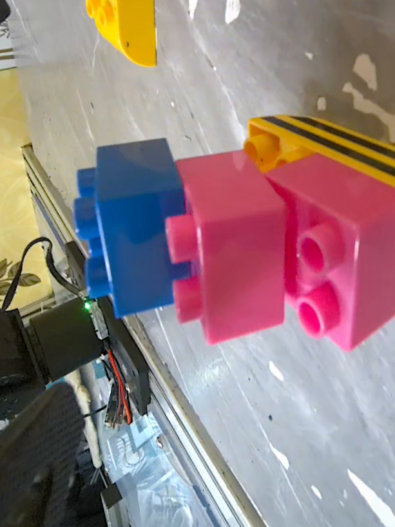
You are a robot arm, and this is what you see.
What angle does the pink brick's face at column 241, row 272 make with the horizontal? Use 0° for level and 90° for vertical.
70 degrees
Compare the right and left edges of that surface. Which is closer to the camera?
The left edge
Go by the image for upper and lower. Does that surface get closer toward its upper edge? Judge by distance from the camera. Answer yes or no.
Yes
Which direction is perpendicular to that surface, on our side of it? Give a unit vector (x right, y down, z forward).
(0.19, 0.53, -0.82)
